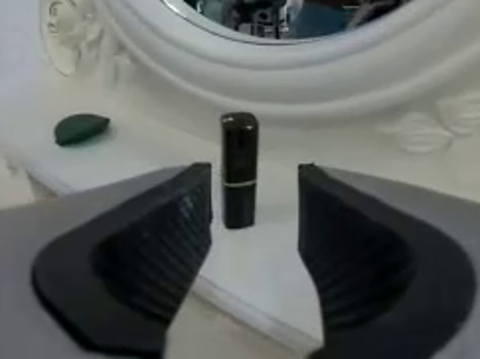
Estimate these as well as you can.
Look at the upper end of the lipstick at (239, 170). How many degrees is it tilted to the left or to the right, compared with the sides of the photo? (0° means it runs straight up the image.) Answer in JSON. {"direction": "none", "degrees": 0}
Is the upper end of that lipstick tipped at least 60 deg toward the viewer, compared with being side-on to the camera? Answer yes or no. no
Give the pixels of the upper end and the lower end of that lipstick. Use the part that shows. (239, 113) and (240, 229)
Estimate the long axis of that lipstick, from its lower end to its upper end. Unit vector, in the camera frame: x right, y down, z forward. [0.00, -0.81, -0.59]
